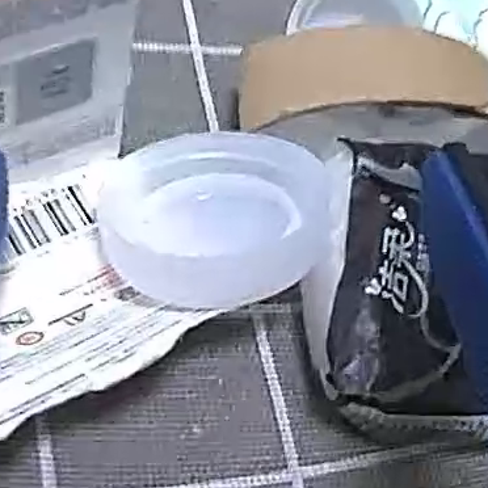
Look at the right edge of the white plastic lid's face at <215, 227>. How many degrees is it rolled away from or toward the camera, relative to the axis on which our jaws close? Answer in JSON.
{"direction": "none", "degrees": 0}
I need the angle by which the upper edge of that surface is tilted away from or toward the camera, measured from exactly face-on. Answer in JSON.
{"direction": "away", "degrees": 33}
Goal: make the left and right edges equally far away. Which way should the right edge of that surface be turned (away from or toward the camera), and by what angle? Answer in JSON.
{"turn": "toward", "degrees": 1}
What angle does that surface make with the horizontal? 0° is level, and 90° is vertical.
15°.
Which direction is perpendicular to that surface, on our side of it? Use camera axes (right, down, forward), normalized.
(0.04, -0.53, -0.85)
